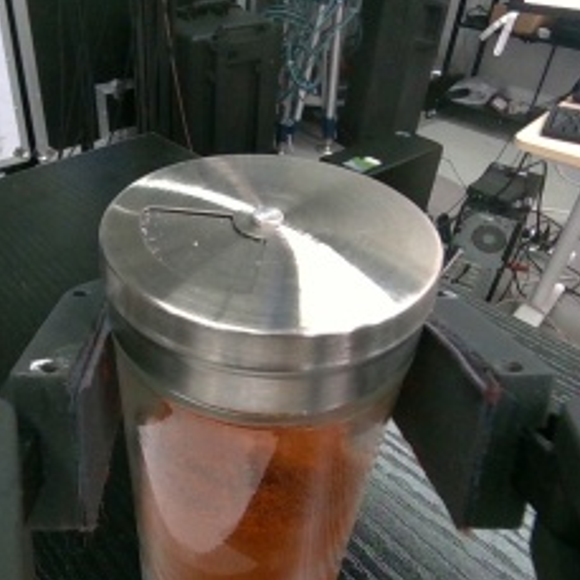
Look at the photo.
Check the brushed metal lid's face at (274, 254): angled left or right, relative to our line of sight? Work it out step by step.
Normal (right, down, forward): x=0.12, y=-0.77, z=-0.62
Result: Right
